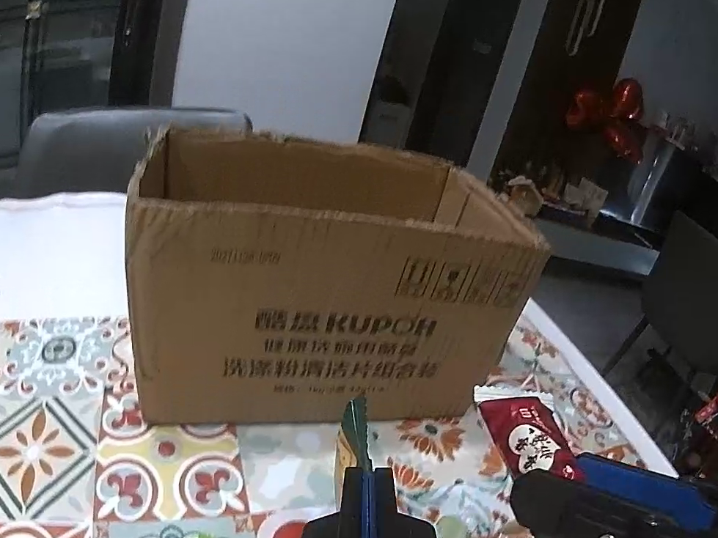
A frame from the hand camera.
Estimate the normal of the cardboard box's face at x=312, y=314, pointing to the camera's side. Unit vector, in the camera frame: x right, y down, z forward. [0.23, 0.54, -0.81]
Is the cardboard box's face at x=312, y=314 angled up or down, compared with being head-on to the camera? Down
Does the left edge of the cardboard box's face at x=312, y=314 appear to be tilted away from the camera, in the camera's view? No
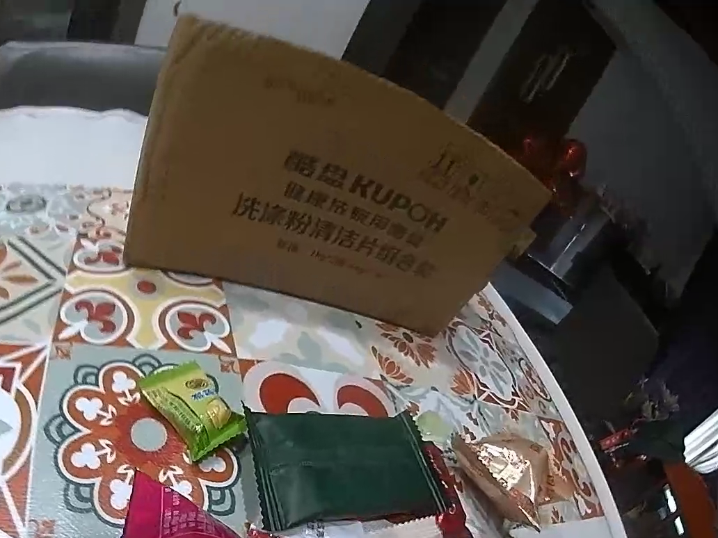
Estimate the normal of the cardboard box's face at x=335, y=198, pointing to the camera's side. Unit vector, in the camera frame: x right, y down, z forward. [0.25, 0.60, -0.76]
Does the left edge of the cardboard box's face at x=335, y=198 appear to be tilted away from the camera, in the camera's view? No
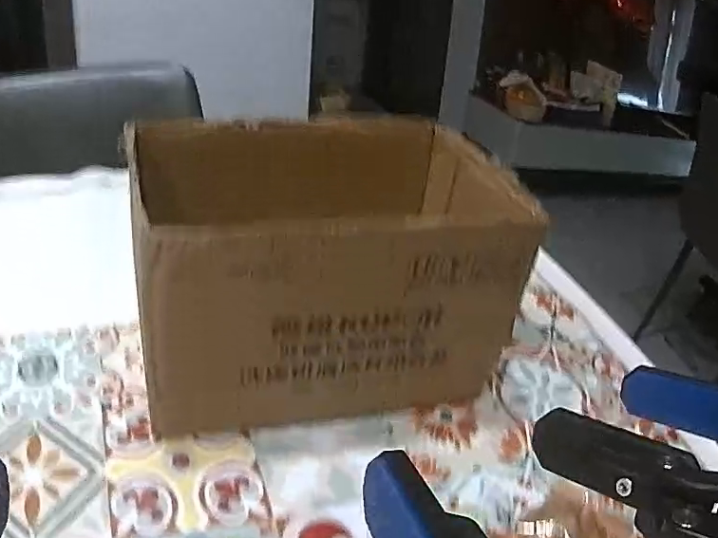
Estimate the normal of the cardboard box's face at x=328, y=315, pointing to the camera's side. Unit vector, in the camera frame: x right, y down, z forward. [0.32, 0.58, -0.75]
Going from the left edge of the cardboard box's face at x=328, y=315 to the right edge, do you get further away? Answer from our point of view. Yes
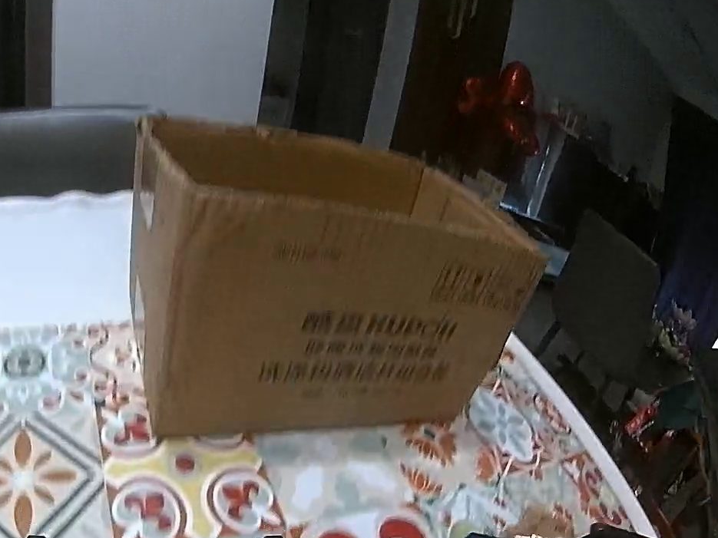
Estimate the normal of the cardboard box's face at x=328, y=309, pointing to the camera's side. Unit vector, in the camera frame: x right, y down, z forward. [0.42, 0.53, -0.74]
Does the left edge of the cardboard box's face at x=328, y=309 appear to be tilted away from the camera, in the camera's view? No
